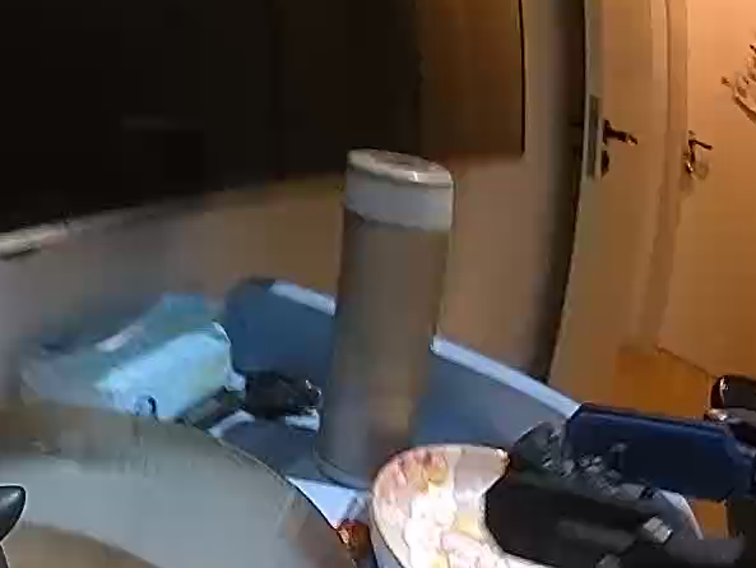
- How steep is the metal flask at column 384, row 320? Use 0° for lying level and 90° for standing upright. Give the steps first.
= Ends: lower column 352, row 486; upper column 399, row 153
Axis, upper to lower (right, down, forward): x=-0.15, y=0.94, z=0.30
Up: x=0.18, y=-0.94, z=-0.30
Result: 88°
